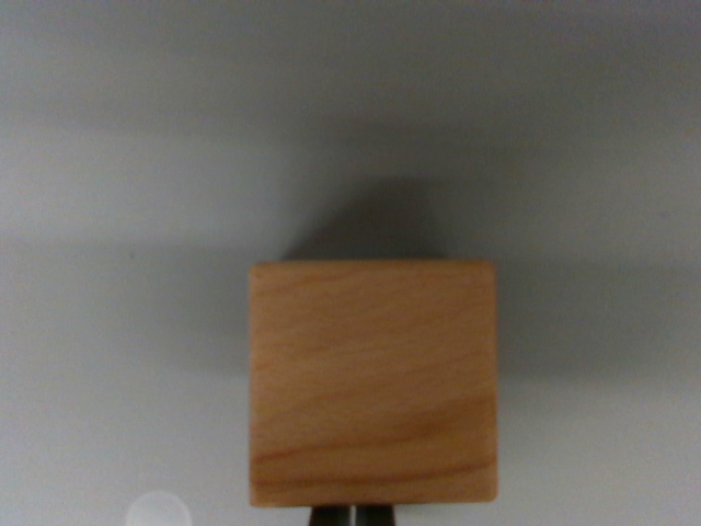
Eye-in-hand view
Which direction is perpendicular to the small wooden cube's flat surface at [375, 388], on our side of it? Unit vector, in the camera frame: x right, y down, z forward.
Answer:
(-0.02, -0.02, -1.00)
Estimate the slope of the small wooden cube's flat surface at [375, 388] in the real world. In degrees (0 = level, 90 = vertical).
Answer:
4°
